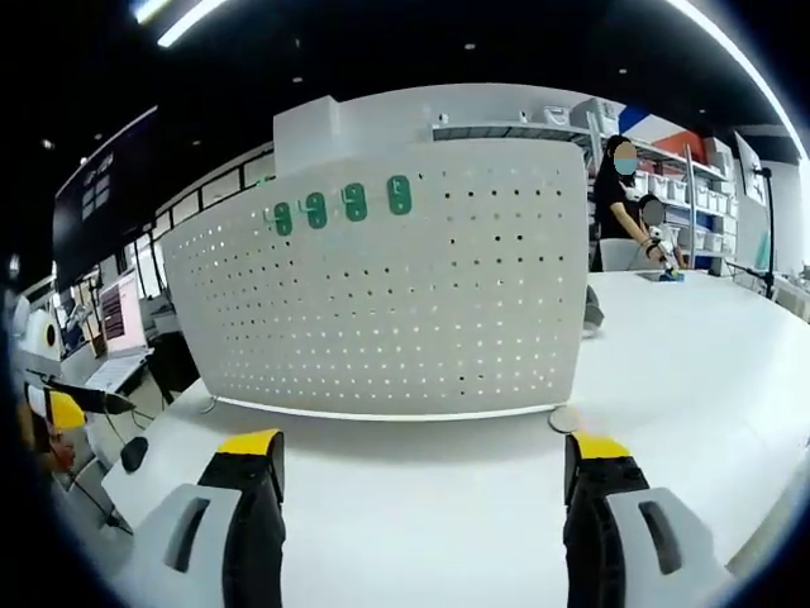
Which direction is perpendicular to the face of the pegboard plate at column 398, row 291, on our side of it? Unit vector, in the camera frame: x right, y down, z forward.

x=-0.15, y=0.33, z=-0.93

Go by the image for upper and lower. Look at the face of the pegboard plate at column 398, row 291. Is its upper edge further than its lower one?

no

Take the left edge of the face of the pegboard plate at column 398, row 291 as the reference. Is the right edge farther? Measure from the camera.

no

